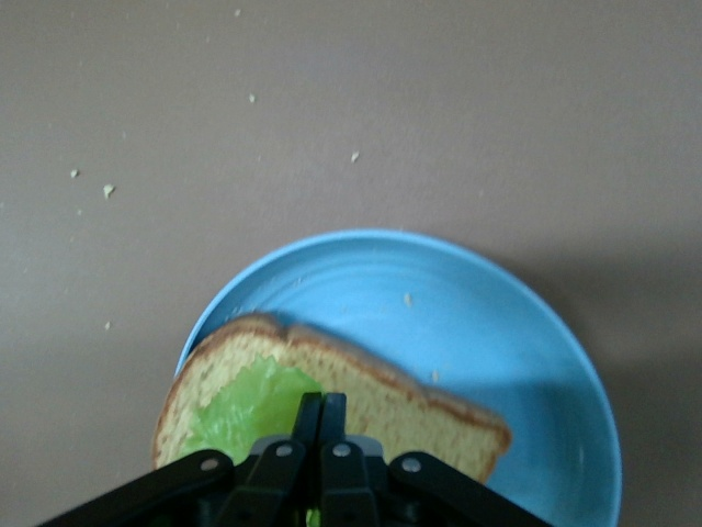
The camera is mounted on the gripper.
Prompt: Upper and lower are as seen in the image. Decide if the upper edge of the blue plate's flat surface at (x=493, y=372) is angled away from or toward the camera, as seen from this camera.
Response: toward

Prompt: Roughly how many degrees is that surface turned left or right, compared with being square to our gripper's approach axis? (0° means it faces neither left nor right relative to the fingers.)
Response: left by 20°

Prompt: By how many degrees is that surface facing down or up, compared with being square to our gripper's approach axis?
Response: up by 1°

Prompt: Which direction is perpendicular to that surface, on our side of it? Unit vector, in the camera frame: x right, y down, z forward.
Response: [-0.34, 0.09, -0.94]

